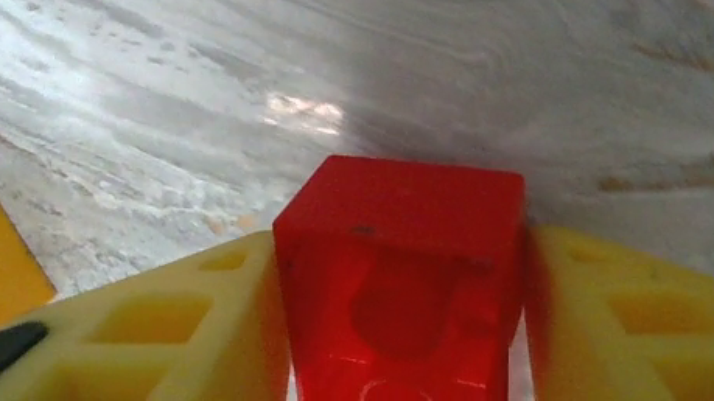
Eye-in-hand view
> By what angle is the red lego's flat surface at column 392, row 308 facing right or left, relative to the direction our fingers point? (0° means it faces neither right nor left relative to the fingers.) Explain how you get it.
Normal (right, down, forward): [-0.31, 0.47, -0.83]
Fingers: [0.06, -0.66, 0.75]
Result: Left by 14 degrees
